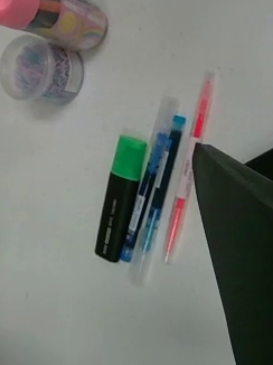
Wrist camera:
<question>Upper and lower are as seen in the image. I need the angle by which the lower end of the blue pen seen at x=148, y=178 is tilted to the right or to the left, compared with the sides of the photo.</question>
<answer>Left by 16°.</answer>
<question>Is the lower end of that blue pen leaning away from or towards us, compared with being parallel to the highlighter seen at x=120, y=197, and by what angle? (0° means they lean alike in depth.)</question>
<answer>Towards by 5°.</answer>
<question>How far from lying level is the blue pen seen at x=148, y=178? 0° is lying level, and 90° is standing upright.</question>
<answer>3°.</answer>
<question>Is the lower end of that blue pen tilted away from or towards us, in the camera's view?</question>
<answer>Away.</answer>
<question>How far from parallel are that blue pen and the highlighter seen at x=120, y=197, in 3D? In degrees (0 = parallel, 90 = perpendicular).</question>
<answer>5°.</answer>
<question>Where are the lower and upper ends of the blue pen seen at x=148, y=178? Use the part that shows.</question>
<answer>x=125, y=261 and x=171, y=97</answer>
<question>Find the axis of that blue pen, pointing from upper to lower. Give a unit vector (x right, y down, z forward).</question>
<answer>[-0.27, 0.95, 0.15]</answer>
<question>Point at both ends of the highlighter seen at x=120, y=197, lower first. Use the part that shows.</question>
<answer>x=105, y=260 and x=134, y=137</answer>
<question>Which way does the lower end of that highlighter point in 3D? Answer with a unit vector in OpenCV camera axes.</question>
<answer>[-0.24, 0.94, 0.24]</answer>
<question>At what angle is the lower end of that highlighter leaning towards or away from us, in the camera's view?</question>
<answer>Away by 16°.</answer>
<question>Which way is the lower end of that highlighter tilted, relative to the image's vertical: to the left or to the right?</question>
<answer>Left.</answer>
